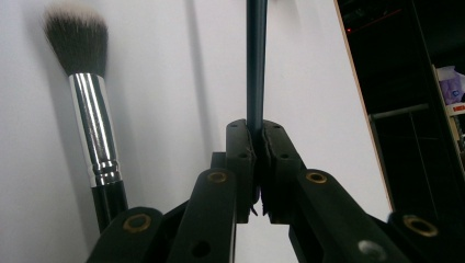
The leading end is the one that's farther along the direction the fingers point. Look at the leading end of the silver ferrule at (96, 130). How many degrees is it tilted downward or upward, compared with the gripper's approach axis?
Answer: upward by 67°
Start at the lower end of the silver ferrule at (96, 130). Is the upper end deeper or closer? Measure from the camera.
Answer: deeper
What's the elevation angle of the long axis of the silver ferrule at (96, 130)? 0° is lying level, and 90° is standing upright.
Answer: 1°
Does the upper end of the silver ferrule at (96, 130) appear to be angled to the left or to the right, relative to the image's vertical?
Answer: to the left
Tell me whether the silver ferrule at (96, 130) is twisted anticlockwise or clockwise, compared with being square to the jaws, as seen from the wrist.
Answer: anticlockwise
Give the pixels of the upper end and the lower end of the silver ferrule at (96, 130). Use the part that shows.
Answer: (85, 74) and (106, 184)
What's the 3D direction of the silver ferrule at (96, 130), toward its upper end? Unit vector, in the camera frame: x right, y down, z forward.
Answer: x=-0.23, y=-0.97, z=0.08
